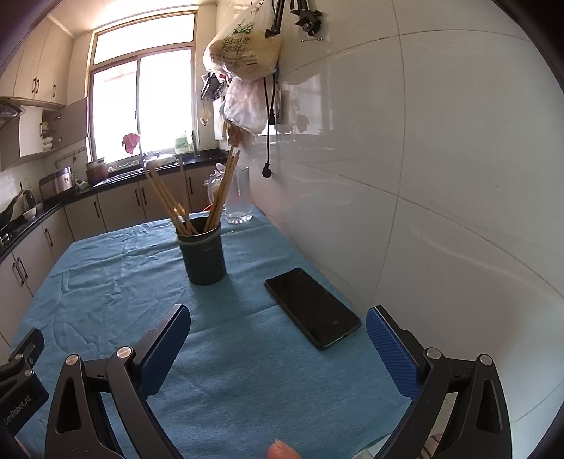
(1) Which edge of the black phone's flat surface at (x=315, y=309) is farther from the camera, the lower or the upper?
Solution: The upper edge
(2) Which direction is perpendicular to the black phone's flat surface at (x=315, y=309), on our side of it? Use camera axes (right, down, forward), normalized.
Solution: [-0.07, -0.89, -0.44]
